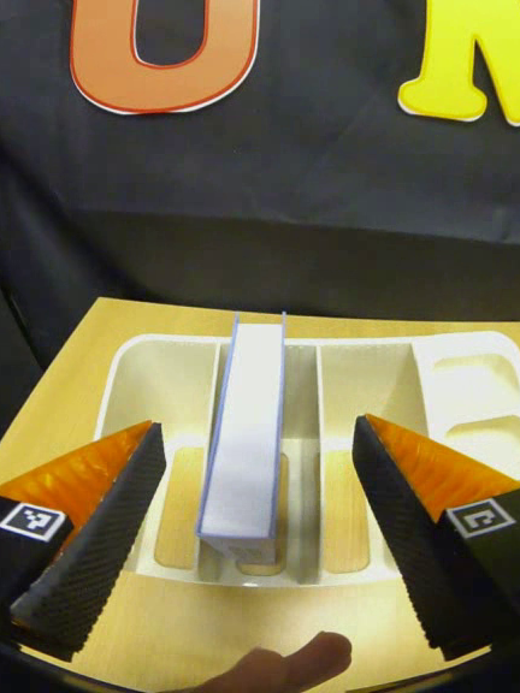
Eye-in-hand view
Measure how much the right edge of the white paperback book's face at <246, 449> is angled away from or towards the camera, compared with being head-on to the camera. 3° towards the camera
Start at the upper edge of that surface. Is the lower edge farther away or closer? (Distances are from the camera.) closer
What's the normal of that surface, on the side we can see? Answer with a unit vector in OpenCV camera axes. x=-0.02, y=-0.69, z=-0.73
